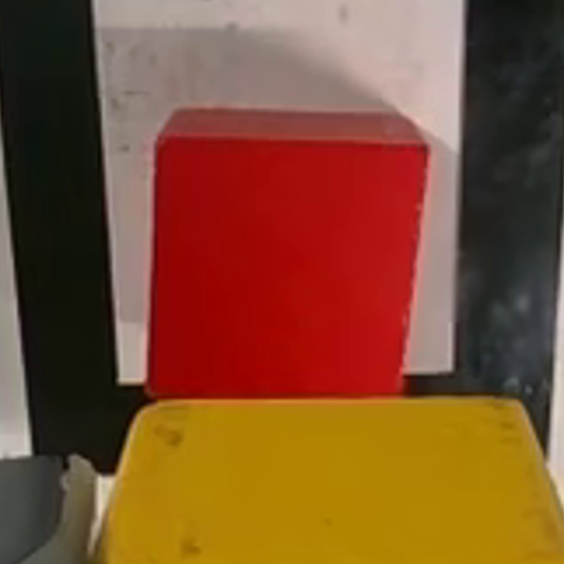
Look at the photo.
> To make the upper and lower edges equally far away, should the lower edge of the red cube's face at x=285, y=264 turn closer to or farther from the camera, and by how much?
Turn it 10° closer to the camera
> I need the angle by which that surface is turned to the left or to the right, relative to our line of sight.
1° left
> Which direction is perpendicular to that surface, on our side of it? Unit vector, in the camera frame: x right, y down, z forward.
x=-0.02, y=0.19, z=-0.98
